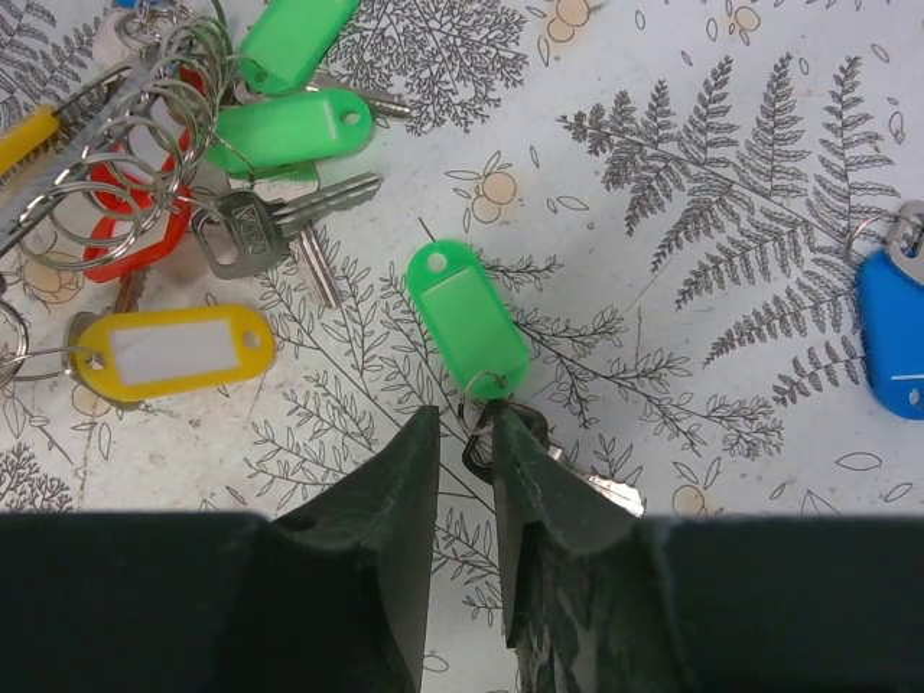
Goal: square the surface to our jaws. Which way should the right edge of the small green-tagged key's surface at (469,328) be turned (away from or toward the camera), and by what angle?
Turn it away from the camera by 5°

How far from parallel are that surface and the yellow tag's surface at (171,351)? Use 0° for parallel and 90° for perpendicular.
56°

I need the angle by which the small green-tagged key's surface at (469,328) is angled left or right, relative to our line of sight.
Left by 6°

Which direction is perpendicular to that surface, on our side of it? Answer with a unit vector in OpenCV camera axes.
[-0.11, -0.10, -0.99]

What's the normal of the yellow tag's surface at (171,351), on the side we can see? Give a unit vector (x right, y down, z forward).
[0.73, -0.26, -0.63]

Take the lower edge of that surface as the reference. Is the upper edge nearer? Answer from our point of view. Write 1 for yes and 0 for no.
0

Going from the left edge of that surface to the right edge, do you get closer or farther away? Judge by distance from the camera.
Farther away

